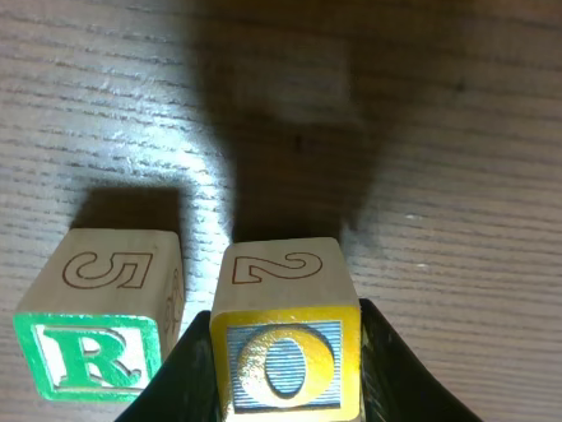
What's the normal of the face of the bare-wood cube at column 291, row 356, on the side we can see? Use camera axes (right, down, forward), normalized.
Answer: (0.06, 0.30, -0.95)
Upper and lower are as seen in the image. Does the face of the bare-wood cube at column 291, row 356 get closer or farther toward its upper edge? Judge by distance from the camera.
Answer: closer
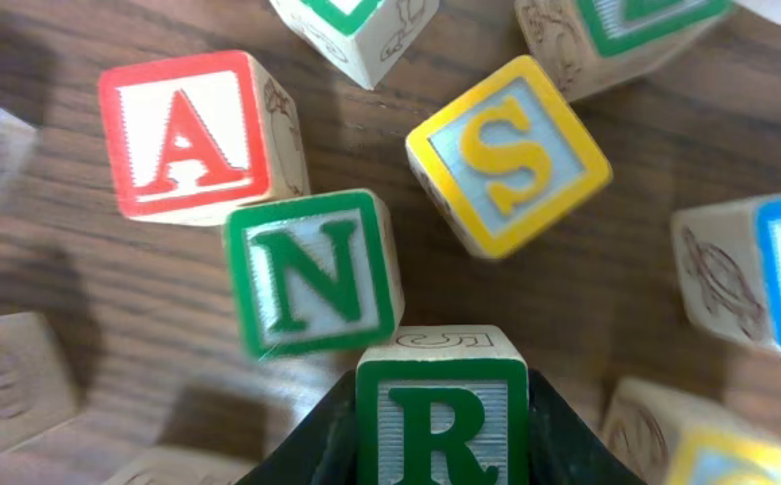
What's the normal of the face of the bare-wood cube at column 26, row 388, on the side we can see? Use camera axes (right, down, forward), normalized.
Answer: (0.93, -0.37, -0.07)
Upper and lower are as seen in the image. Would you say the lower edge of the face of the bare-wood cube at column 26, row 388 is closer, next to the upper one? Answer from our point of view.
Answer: yes
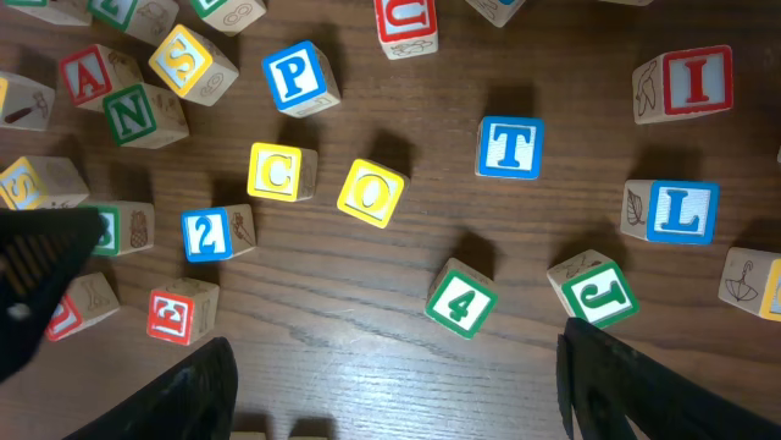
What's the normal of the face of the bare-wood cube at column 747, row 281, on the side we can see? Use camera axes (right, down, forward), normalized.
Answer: (-0.98, -0.14, 0.14)
